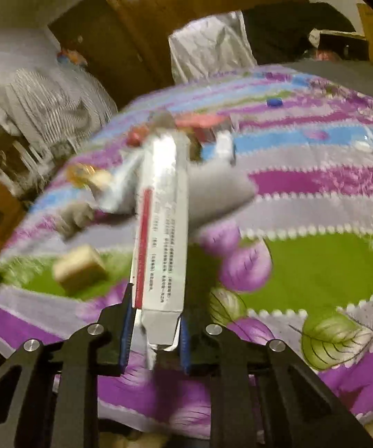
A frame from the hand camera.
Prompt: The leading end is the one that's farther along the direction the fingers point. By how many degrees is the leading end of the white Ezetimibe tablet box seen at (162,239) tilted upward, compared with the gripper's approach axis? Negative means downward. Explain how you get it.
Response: Ends: upper (166,129); lower (156,349)
Axis, lower to upper (right, down, forward): [0.01, -0.96, 0.30]
Fingers: [-0.15, -0.21, 0.97]
Result: 61

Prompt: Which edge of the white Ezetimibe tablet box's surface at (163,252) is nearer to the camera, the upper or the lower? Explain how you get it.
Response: Normal (right, down, forward): [0.19, -0.29, -0.94]
Result: the lower edge

